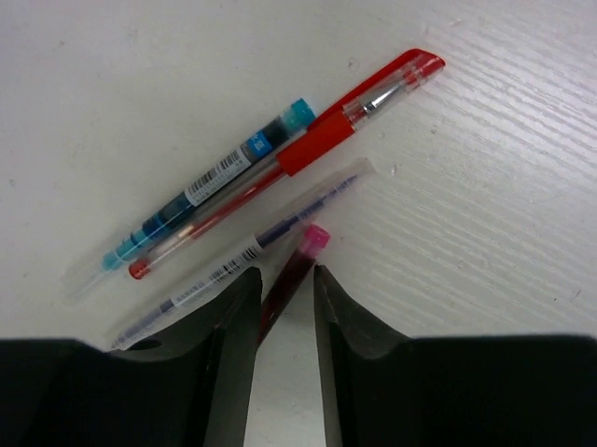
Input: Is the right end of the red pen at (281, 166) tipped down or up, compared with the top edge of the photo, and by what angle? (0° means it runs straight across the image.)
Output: Up by 36°
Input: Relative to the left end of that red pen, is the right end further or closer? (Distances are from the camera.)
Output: Closer
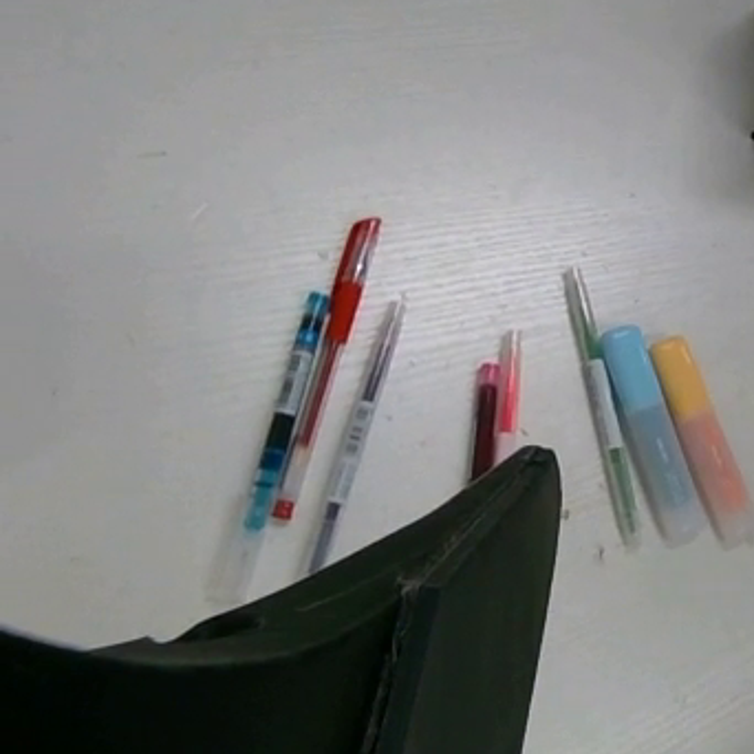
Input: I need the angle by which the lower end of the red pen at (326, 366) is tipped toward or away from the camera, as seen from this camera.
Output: Toward the camera by 12°
